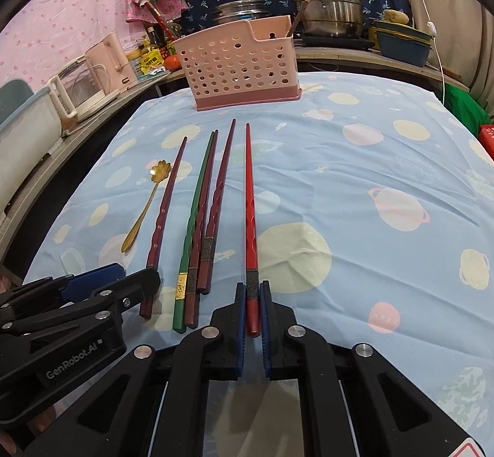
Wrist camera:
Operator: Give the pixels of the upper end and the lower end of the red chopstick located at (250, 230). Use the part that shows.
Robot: (247, 123) and (254, 337)
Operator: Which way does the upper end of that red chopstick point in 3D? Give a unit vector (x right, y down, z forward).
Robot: [-0.01, -0.77, 0.64]
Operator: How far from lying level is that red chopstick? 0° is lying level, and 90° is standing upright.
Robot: 2 deg
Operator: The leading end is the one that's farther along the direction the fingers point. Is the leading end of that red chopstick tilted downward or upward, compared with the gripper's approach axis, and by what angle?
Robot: 37 deg upward
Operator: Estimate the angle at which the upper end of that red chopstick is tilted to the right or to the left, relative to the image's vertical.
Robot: 2 deg to the left
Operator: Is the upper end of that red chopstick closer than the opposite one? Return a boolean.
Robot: false
